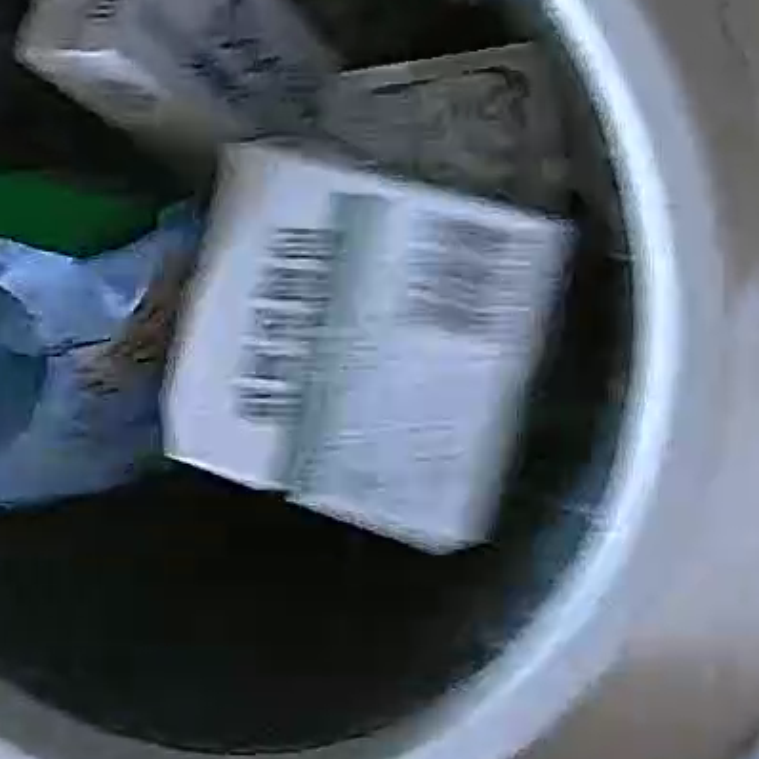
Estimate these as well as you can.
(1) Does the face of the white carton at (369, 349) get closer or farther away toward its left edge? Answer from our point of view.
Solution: farther away
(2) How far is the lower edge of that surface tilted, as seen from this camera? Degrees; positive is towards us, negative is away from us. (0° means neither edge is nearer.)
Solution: -6
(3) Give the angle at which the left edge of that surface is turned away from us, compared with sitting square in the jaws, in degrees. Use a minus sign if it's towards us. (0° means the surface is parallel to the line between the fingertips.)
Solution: 11
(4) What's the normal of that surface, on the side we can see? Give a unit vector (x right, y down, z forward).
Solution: (-0.19, 0.13, -0.97)
